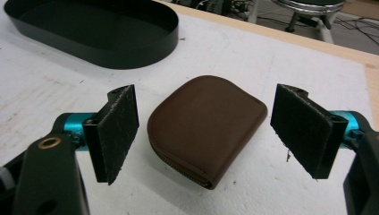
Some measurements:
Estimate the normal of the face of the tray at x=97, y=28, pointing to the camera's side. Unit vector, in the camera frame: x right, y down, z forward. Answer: x=0.03, y=-0.63, z=-0.77
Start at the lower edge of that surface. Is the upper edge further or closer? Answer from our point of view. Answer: further
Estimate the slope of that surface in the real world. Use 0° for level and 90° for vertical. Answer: 1°
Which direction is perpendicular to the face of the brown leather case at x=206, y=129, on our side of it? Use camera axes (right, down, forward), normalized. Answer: x=0.03, y=-0.65, z=-0.76
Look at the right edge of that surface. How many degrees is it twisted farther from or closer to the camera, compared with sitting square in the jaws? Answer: 1° farther
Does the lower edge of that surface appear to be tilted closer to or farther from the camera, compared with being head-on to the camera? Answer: closer
